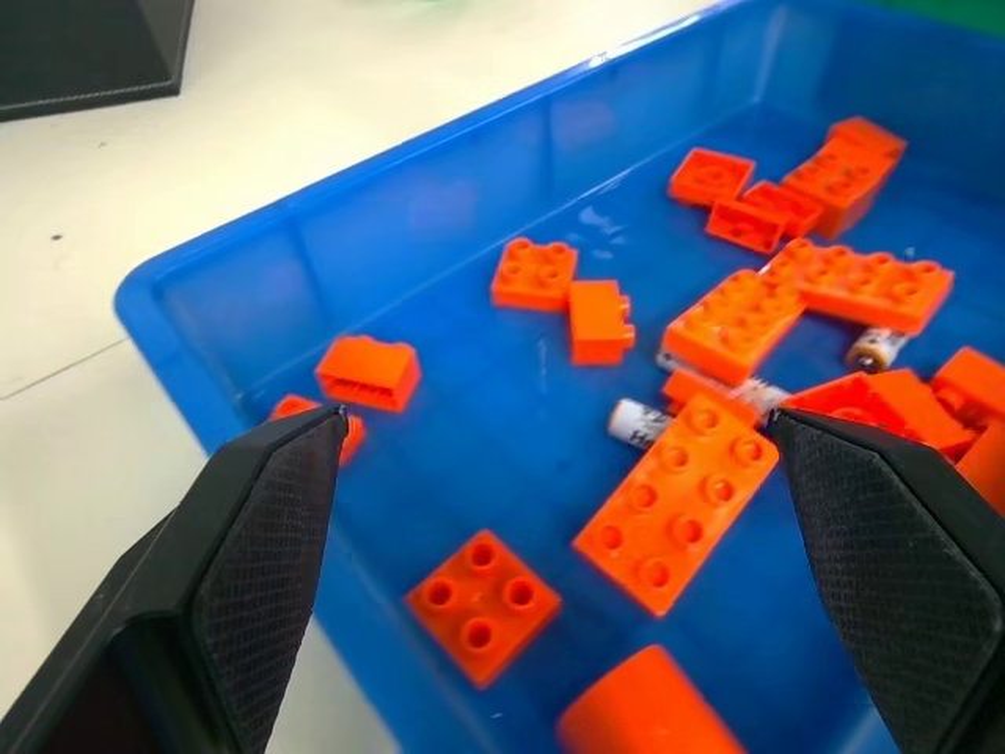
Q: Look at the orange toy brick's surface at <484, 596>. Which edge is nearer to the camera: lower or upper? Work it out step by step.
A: Normal (right, down, forward): [-0.07, -0.66, -0.75]
Result: The lower edge
